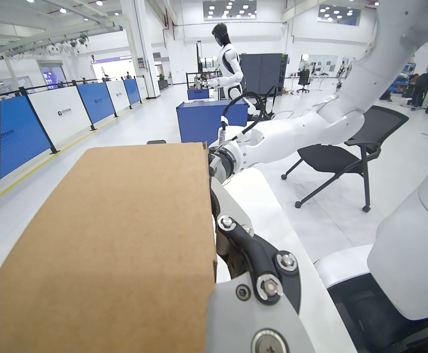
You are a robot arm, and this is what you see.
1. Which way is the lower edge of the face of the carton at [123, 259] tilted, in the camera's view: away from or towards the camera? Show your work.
Normal (right, down, forward): [0.06, -0.69, -0.72]
Result: Towards the camera.
